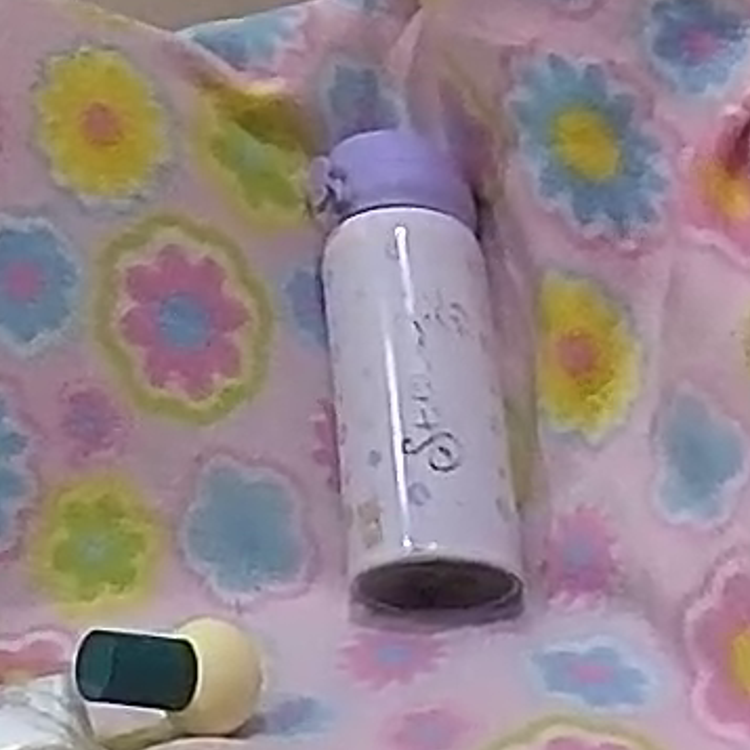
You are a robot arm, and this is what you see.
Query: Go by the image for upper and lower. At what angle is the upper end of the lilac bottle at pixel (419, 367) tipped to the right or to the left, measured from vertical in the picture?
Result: 7 deg to the left
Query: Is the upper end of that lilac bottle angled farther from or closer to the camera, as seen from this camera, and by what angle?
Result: 30 deg farther from the camera
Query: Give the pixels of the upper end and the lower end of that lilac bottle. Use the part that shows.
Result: (385, 130) and (443, 608)
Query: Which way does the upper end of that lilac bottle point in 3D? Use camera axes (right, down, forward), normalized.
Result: [-0.06, -0.87, 0.48]
